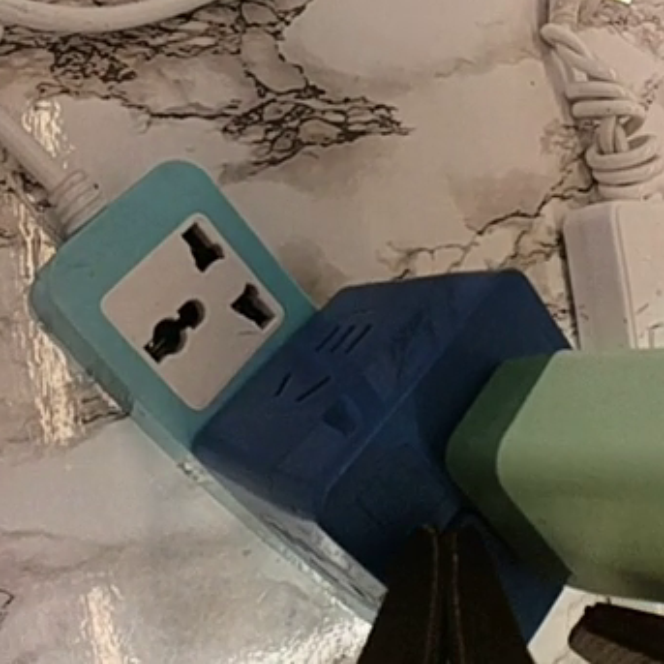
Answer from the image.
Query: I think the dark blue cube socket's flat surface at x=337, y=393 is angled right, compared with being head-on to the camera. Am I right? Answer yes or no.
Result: No
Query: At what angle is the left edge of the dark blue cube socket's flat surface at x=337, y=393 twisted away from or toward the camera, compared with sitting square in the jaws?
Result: Away from the camera by 31°
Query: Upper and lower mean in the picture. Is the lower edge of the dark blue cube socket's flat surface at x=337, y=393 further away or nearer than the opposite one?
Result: Nearer
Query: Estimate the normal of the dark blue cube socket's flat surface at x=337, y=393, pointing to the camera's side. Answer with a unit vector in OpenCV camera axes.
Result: (-0.59, -0.71, -0.38)
